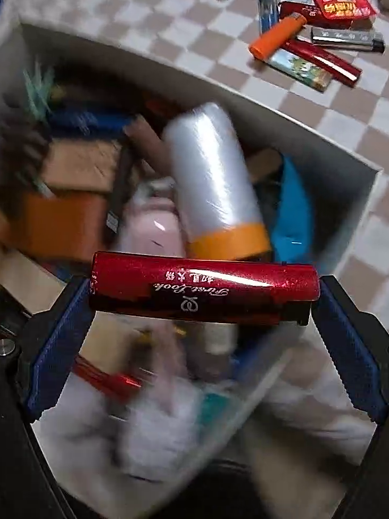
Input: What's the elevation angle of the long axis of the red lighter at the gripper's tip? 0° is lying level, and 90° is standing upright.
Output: 7°
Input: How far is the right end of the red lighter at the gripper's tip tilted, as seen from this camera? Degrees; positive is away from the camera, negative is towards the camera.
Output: -1
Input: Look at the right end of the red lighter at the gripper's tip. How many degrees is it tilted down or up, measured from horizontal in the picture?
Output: down by 4°
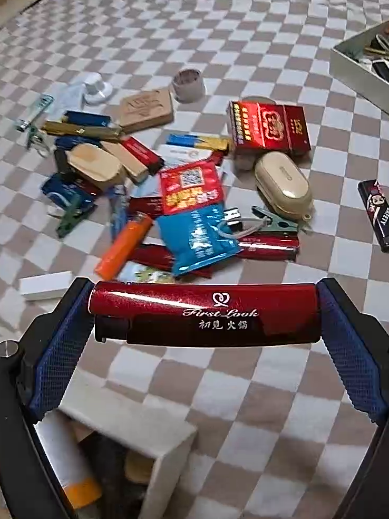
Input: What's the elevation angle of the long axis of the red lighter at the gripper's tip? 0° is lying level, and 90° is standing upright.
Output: 12°
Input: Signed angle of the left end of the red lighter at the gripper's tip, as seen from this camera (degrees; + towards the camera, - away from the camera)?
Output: 5
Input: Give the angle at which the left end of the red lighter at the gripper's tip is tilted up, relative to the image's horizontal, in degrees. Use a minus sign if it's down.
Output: 1
